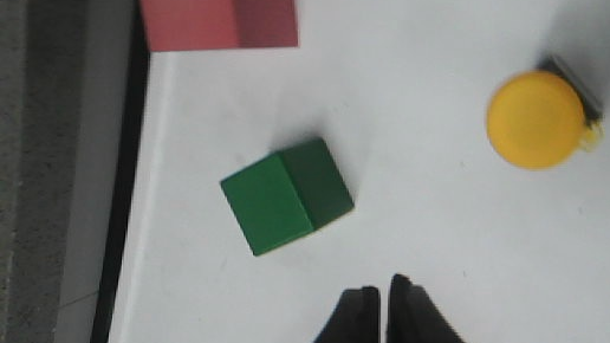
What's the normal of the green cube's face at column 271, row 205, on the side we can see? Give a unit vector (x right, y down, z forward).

x=-0.55, y=0.19, z=-0.81

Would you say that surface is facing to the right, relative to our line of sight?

No

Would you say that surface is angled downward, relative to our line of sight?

Yes

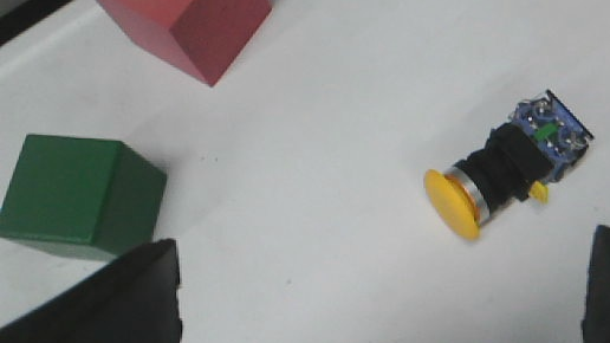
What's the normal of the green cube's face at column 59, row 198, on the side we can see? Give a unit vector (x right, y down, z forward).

x=-0.21, y=-0.31, z=-0.93

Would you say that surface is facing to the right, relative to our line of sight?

No

